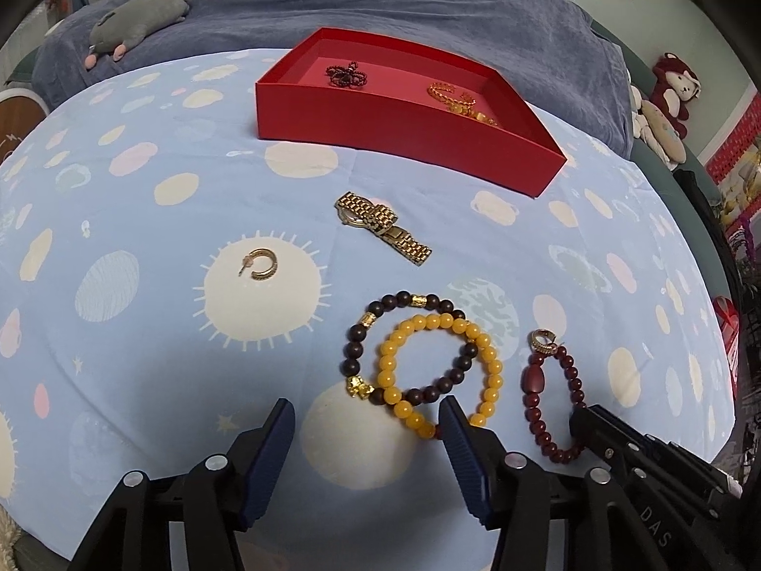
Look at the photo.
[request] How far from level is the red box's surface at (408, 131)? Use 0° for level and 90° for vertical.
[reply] 89°
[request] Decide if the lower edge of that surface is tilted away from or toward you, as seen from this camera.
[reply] away from me
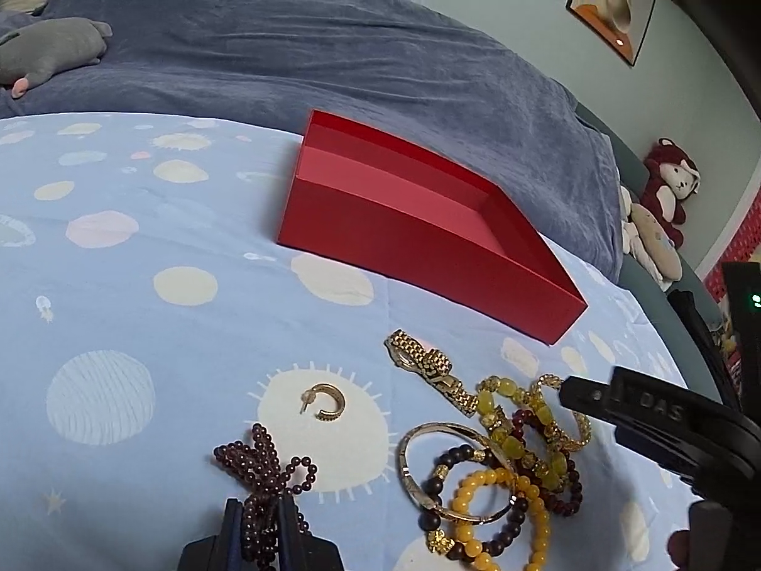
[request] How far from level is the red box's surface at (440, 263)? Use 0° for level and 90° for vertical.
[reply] 89°
